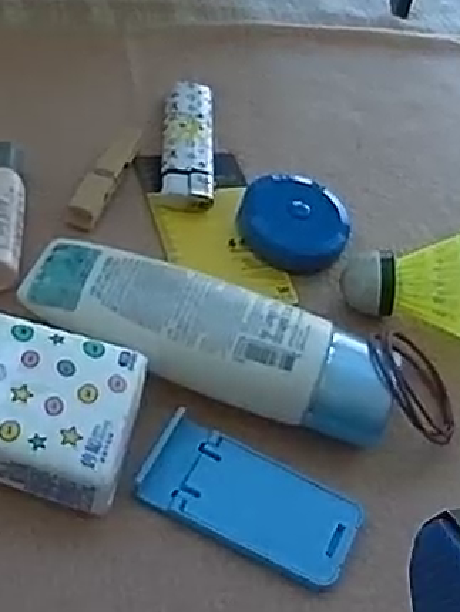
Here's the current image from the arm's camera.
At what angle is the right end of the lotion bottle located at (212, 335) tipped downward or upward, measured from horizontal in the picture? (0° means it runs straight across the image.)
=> 23° down
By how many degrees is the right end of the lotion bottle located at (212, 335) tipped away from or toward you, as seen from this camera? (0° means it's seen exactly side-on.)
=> 6° toward
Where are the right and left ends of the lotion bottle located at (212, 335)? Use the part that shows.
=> (393, 411) and (30, 258)
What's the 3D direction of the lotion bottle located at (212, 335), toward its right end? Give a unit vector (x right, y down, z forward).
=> (0.92, 0.38, -0.10)
